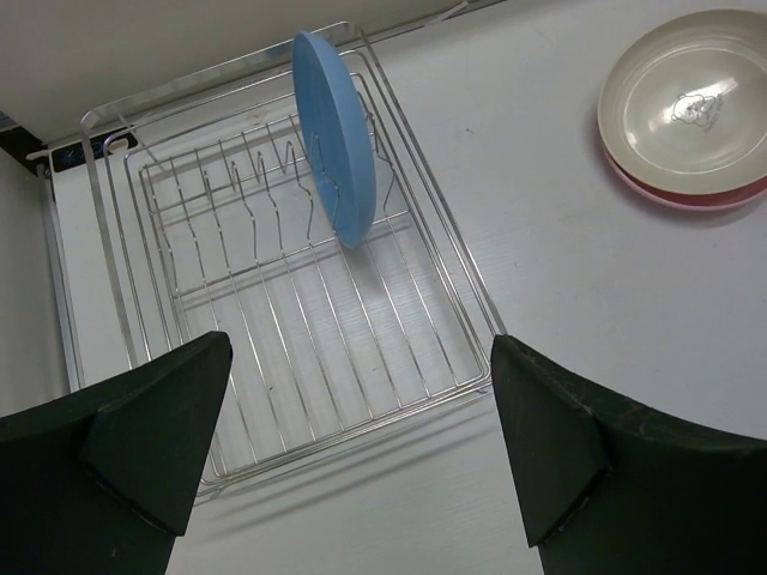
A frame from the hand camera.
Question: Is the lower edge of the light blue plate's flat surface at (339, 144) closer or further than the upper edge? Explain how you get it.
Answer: Normal (right, down, forward): (-0.93, 0.29, -0.22)
Result: further

